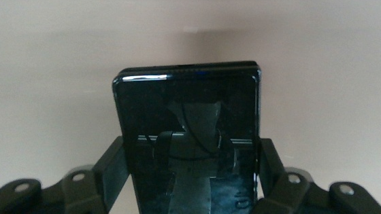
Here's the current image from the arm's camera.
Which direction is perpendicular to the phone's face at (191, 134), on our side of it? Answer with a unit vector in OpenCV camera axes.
(-0.08, 0.50, -0.86)
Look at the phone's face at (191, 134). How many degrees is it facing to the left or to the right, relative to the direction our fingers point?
Left by 1 deg
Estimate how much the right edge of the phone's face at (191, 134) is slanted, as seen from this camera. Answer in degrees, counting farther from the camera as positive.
-5
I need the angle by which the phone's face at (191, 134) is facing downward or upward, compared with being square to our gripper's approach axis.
Down by 11 deg
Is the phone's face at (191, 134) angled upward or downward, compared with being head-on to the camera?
Down
